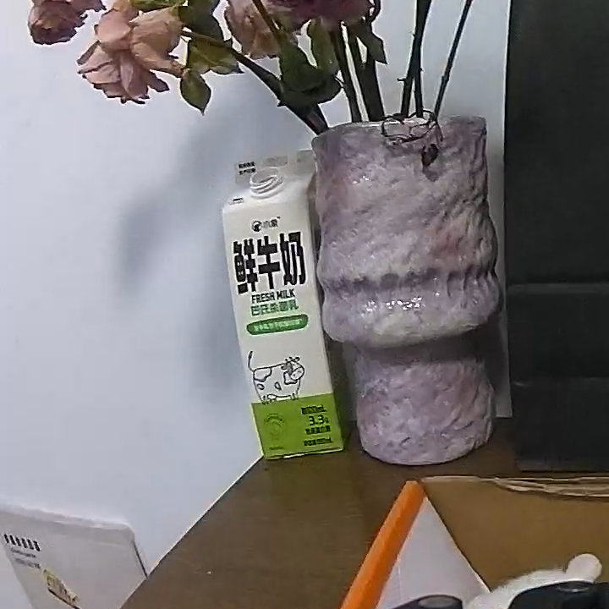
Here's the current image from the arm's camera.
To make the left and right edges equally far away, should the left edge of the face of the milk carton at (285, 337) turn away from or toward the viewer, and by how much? Turn it 15 deg toward the viewer.
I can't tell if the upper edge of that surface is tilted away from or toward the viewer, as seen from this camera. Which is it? Toward.
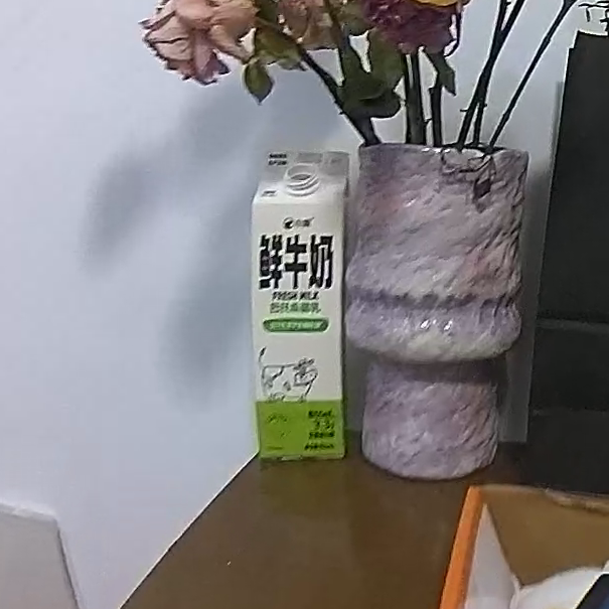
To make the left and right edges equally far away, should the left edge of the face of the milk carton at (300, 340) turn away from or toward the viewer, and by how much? Turn it 8 deg toward the viewer.
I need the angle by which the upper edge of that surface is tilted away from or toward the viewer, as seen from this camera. 13 deg toward.
